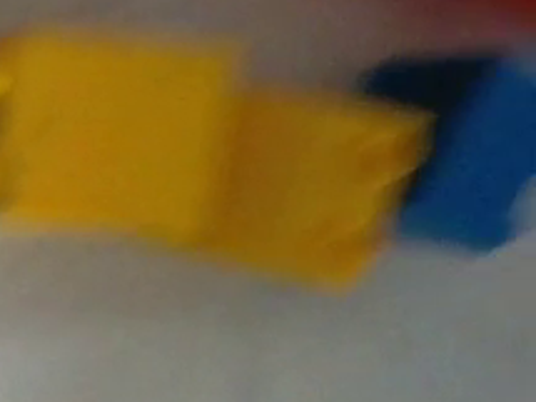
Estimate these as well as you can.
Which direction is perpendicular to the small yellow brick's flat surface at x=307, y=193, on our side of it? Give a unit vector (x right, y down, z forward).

x=0.48, y=0.14, z=-0.87

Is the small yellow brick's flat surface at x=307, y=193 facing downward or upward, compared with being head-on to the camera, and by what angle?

9 degrees down.

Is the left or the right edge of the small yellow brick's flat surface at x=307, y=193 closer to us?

Left.

